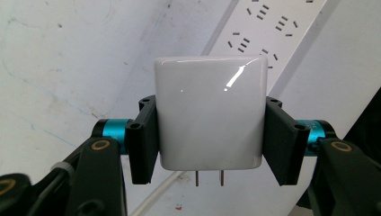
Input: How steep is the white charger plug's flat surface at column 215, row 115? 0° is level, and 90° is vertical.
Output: 5 degrees
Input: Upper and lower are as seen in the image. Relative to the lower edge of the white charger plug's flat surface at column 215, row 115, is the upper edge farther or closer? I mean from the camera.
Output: closer
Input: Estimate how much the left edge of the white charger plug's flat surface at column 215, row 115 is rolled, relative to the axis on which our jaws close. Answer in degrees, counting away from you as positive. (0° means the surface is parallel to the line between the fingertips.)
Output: 1
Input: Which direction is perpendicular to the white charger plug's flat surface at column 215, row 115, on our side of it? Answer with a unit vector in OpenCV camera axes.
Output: (-0.02, 0.19, -0.98)
